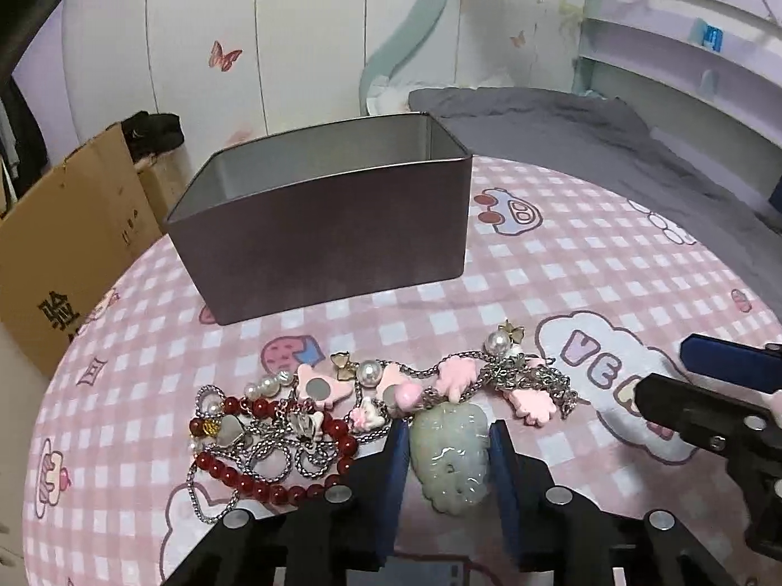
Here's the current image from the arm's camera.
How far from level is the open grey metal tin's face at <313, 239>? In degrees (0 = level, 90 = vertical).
90°

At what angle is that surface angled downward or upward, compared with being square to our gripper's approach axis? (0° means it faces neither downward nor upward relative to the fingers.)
37° downward

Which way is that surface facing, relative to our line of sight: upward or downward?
downward

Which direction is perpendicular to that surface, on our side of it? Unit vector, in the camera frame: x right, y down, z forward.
x=0.17, y=0.66, z=-0.73

